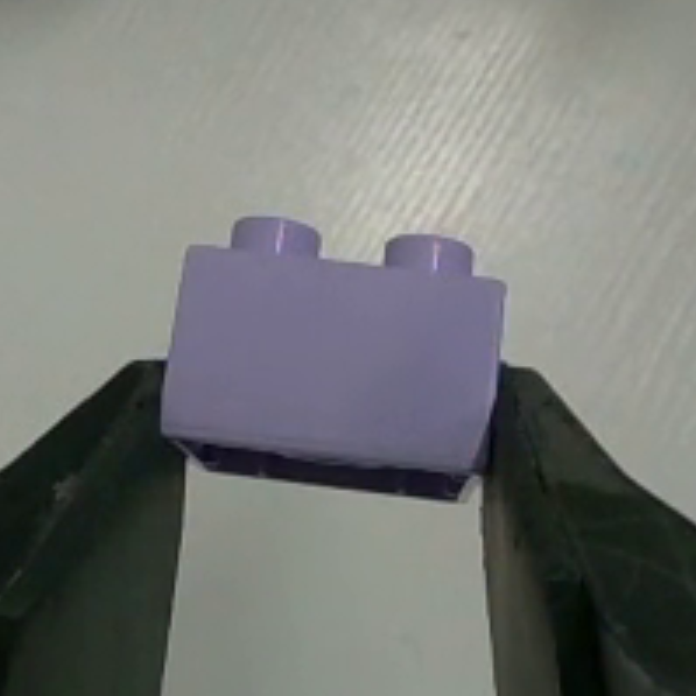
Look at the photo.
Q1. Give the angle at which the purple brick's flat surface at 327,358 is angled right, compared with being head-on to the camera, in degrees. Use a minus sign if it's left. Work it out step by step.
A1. Normal (right, down, forward): (-0.01, -0.06, -1.00)
Result: -2

